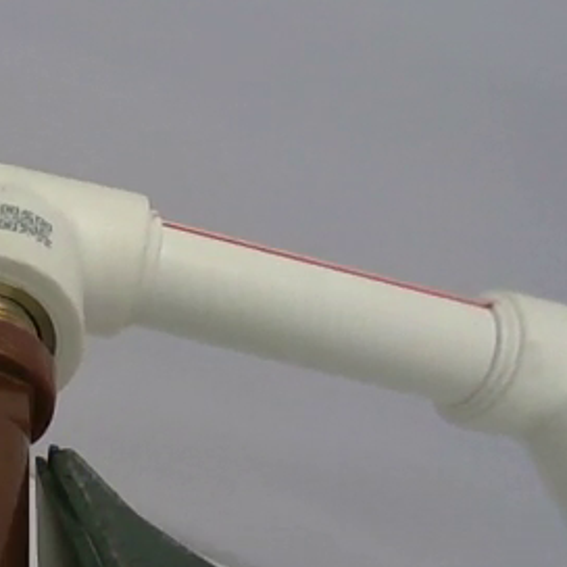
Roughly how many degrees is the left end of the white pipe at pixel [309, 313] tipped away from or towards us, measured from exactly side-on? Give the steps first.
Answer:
Ends: left [150, 267]; right [489, 366]
Axis, right to left (right, down, forward): (-0.89, -0.29, -0.34)
Result: Towards by 23°.
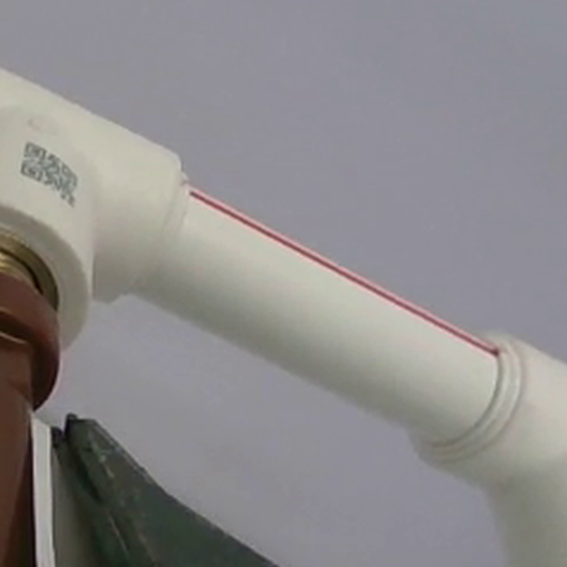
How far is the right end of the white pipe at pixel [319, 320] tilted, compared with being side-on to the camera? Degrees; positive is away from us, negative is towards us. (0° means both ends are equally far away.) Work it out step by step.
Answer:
Ends: right [486, 410]; left [167, 238]
Axis, left to right (right, down, forward): (0.79, 0.45, 0.42)
Result: 28
